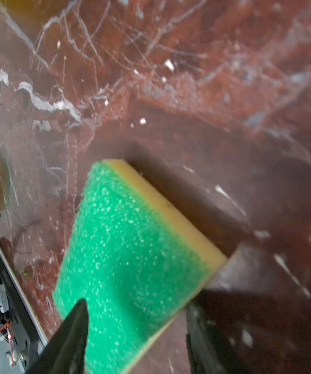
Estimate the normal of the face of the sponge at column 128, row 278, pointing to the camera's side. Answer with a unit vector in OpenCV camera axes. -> [-0.54, 0.07, -0.84]
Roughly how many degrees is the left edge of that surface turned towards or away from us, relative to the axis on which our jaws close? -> 39° away
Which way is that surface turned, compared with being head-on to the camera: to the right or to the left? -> Left
